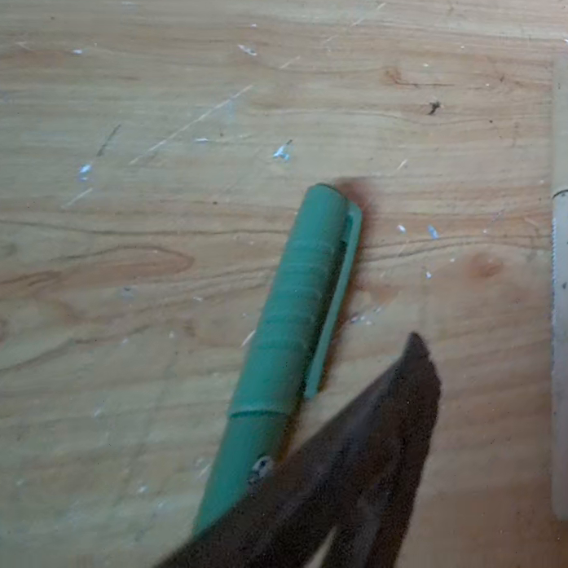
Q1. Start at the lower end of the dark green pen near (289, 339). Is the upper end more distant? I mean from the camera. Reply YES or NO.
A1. YES

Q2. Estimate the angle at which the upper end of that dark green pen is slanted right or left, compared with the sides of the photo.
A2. 19 degrees right

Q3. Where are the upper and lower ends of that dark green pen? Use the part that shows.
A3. (342, 188) and (221, 531)

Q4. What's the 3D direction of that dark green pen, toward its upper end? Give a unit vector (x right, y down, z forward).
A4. (0.24, -0.92, 0.31)

